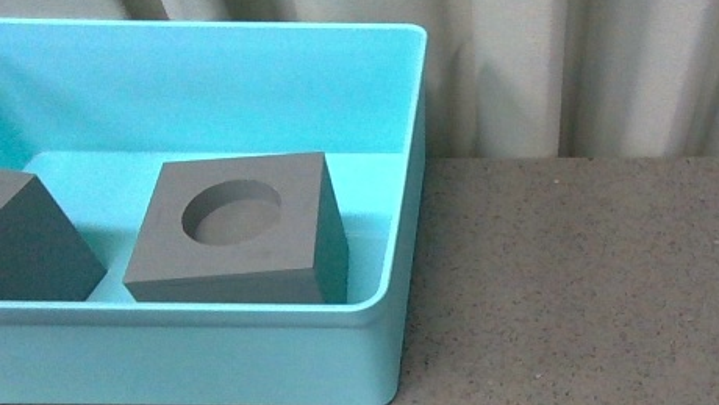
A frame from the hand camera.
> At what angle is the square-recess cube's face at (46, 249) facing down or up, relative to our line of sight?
Down by 8 degrees
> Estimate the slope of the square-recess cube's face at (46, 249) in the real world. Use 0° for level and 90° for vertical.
89 degrees
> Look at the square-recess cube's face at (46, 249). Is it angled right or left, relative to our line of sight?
Right
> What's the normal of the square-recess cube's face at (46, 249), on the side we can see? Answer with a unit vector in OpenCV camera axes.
(0.94, 0.09, -0.34)
